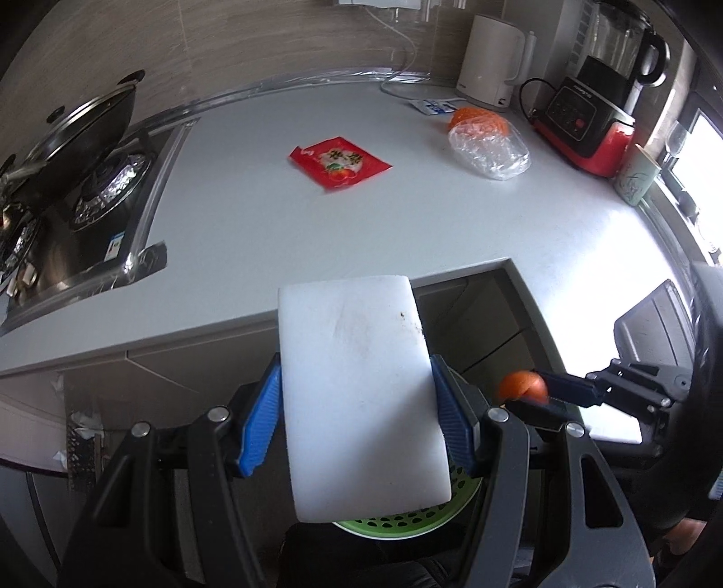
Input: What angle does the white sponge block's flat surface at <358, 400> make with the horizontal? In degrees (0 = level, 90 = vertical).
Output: 5 deg
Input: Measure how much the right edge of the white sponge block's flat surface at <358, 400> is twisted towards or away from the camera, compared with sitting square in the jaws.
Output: 3 deg away
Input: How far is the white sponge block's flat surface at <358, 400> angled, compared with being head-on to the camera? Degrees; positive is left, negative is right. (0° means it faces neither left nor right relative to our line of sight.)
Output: -4
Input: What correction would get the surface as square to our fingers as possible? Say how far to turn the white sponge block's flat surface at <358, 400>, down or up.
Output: Turn it 40 deg down
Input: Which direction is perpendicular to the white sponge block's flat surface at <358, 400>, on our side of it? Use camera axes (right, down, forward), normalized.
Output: [0.08, -0.41, -0.91]
